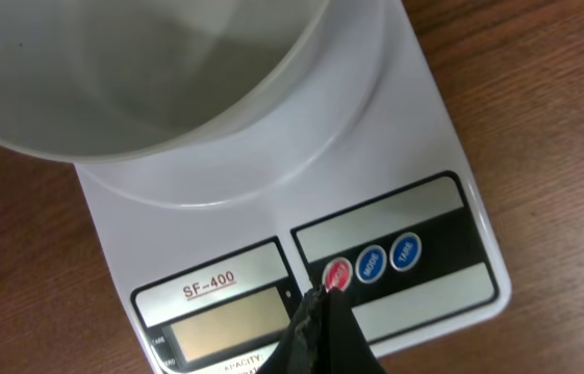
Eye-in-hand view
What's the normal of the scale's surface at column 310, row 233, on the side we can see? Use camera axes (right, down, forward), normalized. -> x=-0.18, y=0.05, z=-0.98
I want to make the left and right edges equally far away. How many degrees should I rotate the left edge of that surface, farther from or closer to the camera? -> Turn it 7° closer to the camera.
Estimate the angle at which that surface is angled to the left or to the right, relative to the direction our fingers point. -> 4° to the left.
